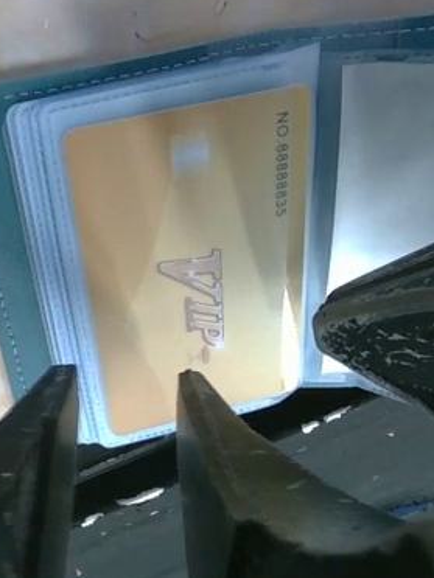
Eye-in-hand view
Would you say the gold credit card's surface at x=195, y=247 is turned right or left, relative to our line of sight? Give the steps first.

Normal (right, down, forward): (0.32, 0.46, -0.83)
Result: right

